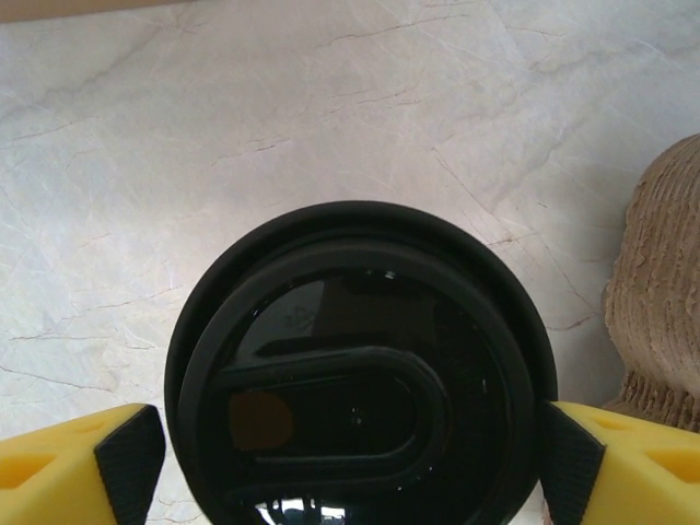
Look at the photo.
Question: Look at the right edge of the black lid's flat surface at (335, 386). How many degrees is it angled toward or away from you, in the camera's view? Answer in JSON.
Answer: {"direction": "toward", "degrees": 2}

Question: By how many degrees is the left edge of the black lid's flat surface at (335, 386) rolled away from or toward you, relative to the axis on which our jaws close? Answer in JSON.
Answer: {"direction": "away", "degrees": 1}

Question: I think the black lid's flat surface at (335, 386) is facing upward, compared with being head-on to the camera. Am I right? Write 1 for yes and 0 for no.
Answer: 0

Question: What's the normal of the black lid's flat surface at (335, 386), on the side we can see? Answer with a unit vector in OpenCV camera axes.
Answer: (0.00, 0.07, -1.00)

